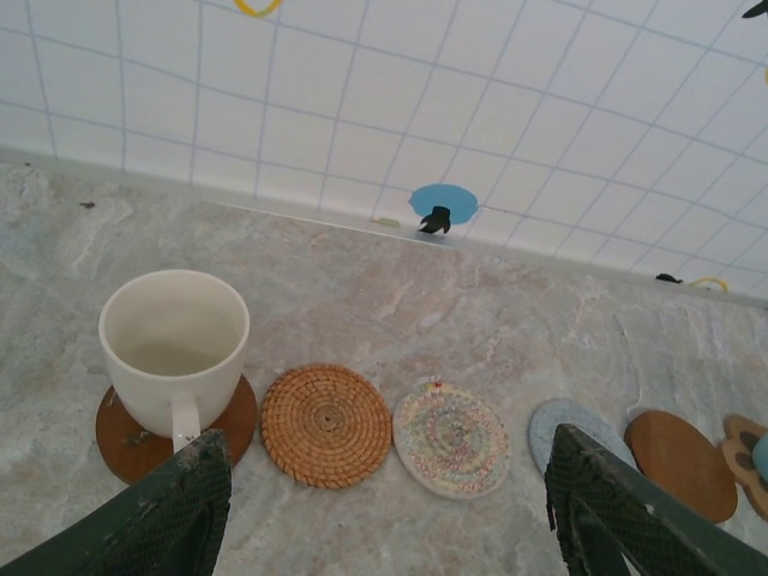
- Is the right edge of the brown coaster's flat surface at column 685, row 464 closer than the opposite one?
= Nope.
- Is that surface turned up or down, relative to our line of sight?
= Up.
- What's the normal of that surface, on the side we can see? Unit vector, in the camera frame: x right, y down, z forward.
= x=0.28, y=-0.67, z=-0.69
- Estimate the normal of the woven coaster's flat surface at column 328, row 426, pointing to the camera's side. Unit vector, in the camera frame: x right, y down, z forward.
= x=0.30, y=-0.67, z=-0.68
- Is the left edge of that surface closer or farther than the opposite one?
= Closer.
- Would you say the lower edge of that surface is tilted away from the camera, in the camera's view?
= Nope.
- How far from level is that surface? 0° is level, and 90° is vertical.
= 1°.
